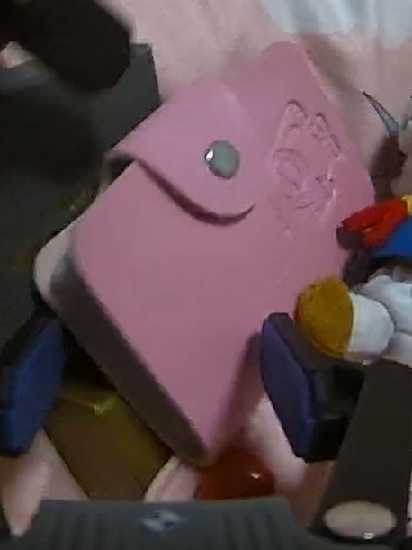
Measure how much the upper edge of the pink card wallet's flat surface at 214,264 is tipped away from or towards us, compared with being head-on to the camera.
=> away from us by 8°
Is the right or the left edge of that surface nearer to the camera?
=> the left edge
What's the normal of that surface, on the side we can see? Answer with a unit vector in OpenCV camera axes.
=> (0.66, -0.09, -0.74)
